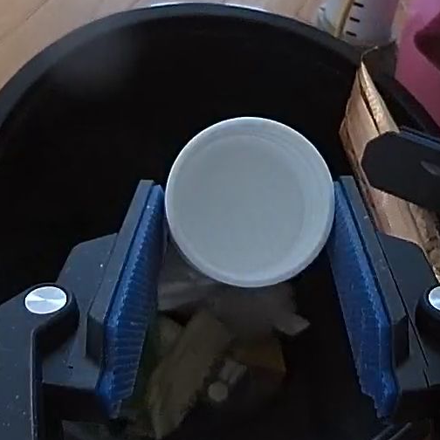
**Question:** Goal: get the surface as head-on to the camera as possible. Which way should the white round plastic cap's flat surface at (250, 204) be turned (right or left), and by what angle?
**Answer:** turn it 10° left

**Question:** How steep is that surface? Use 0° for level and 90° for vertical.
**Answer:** 16°

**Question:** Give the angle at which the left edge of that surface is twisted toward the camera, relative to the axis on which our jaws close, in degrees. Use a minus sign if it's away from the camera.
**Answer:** 8

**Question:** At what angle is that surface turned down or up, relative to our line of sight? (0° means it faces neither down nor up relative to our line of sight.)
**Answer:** 9° up

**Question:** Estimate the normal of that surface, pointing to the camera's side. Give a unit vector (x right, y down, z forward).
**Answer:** x=0.12, y=-0.12, z=-0.99

